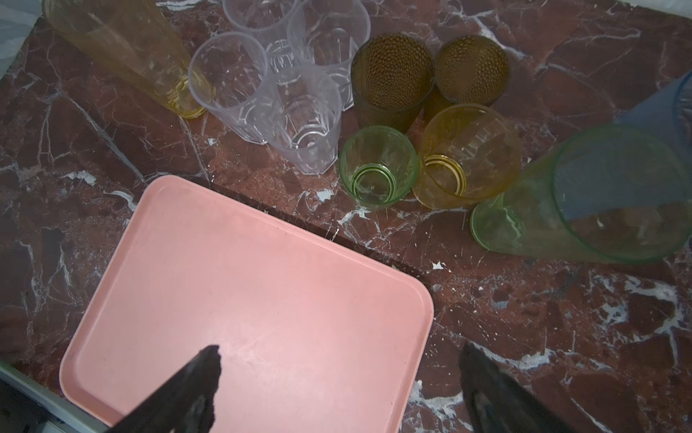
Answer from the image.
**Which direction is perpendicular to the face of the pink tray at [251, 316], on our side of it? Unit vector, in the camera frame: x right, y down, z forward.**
(-0.04, -0.18, -0.98)

